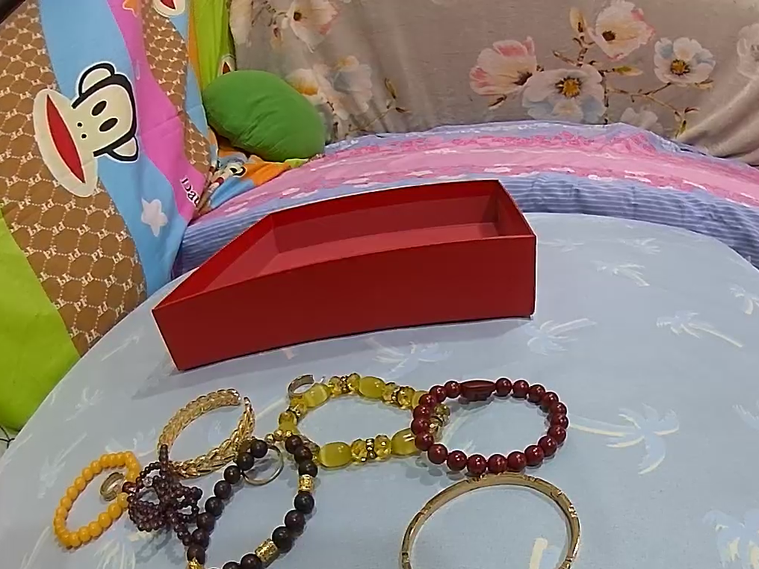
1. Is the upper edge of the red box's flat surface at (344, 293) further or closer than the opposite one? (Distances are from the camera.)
Closer.
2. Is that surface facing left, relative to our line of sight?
Yes.
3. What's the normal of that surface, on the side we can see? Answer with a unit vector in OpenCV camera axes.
x=-0.14, y=0.41, z=-0.90
